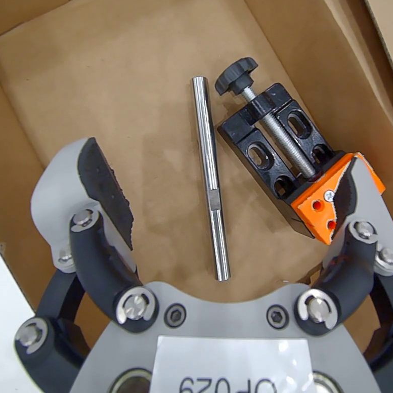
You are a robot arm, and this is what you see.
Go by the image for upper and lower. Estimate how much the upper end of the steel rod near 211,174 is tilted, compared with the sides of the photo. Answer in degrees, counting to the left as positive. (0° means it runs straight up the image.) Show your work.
Ends: upper 198,76; lower 224,281
Result: 7
